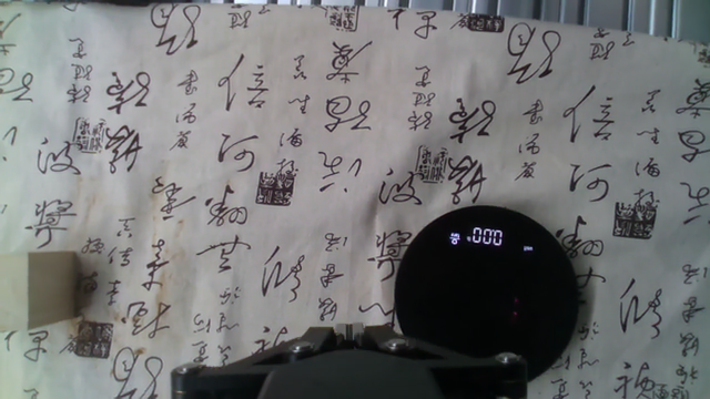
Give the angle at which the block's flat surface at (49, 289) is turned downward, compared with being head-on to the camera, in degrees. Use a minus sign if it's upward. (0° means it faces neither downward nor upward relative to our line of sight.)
-2

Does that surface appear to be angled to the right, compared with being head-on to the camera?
Yes

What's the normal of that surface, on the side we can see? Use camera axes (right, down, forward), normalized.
(1.00, -0.07, -0.05)

